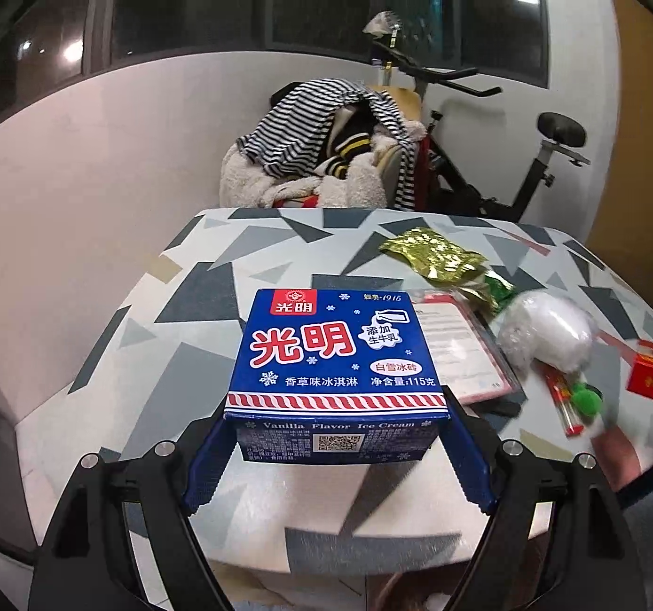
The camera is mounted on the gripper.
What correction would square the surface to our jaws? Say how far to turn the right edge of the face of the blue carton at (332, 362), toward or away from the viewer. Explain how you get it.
Normal (right, down, forward): (0.02, -0.78, -0.62)
Line between the fingertips: (1.00, 0.01, -0.02)
Result: turn it toward the viewer by 1°
